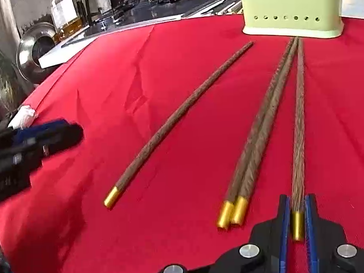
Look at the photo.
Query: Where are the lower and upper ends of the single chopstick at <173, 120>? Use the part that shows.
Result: <105, 207> and <252, 42>
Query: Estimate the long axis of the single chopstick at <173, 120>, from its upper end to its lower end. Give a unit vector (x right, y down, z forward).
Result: x=-0.57, y=0.67, z=-0.48
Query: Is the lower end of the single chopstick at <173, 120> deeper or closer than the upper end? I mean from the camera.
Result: Closer.
